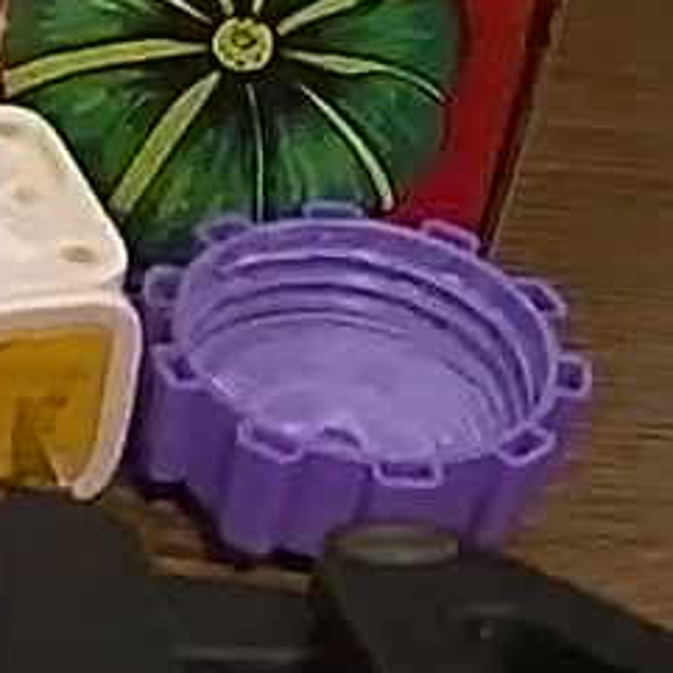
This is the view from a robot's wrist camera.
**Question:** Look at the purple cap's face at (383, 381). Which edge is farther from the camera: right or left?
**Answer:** right

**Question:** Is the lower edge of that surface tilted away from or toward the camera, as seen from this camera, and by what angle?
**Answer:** 49° toward

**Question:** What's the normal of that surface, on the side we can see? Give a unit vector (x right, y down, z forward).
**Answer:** (0.20, -0.76, -0.62)

